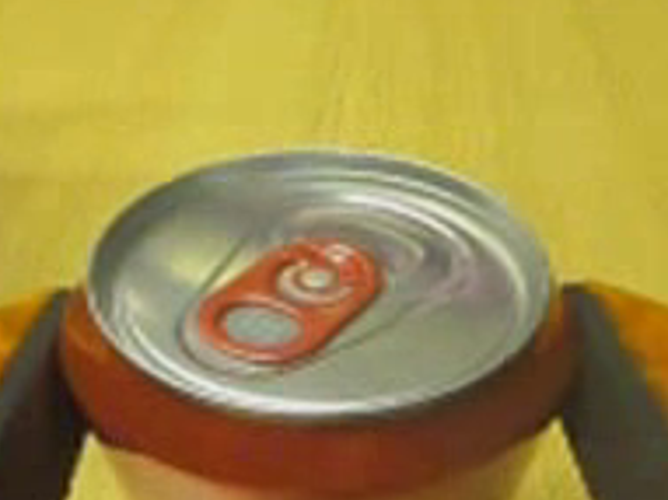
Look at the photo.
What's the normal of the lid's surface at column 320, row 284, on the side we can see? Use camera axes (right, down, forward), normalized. [0.00, -0.69, -0.73]
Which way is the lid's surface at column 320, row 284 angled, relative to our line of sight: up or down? up
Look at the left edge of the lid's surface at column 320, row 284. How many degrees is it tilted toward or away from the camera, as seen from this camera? 0 deg
